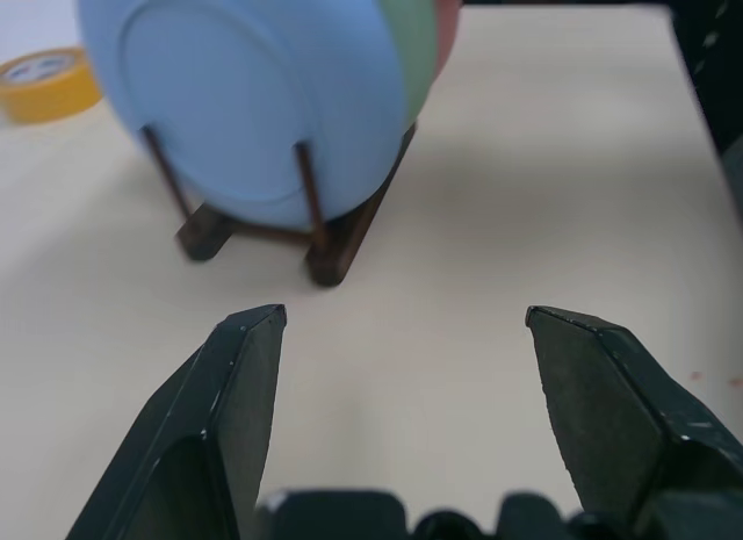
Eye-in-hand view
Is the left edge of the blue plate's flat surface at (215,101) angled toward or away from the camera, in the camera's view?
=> Away from the camera
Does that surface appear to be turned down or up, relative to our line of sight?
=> Down
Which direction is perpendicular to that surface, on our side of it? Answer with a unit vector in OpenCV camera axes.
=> (-0.28, 0.72, -0.64)
